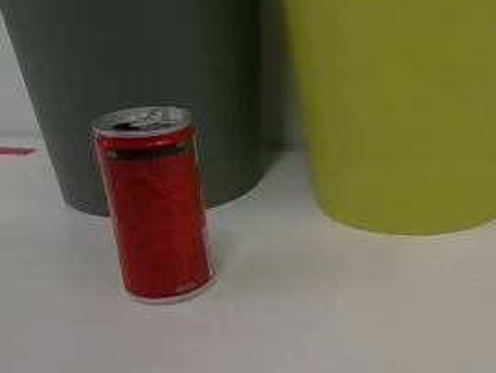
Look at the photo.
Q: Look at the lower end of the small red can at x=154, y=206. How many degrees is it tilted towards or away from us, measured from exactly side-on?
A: 22° away
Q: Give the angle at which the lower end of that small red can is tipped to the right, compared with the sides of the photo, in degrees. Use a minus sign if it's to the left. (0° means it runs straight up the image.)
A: 9
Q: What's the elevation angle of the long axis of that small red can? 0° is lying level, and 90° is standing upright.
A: 89°
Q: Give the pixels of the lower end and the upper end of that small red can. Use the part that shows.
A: x=169, y=302 and x=139, y=107
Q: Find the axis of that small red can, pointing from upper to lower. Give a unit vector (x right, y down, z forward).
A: [0.07, 0.93, 0.35]
